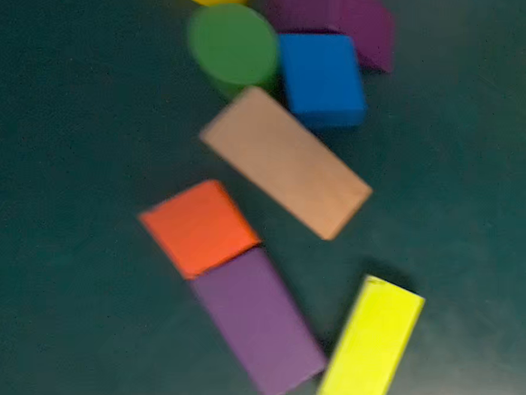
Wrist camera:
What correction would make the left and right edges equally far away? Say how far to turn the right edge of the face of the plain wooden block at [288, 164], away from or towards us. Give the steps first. Normal (right, down, forward): (-0.14, -0.03, -0.99)
Result: turn it away from us by 5 deg
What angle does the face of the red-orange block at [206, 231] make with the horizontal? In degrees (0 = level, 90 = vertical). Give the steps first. Normal (right, down, forward): (-0.14, -0.06, -0.99)
Up: (-0.11, -0.07, -0.99)
Result: 2 deg
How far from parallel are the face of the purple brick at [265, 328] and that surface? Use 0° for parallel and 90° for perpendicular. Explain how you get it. Normal (right, down, forward): (-0.13, -0.06, -0.99)
Other normal: (-0.14, -0.06, -0.99)
Result: 1 deg
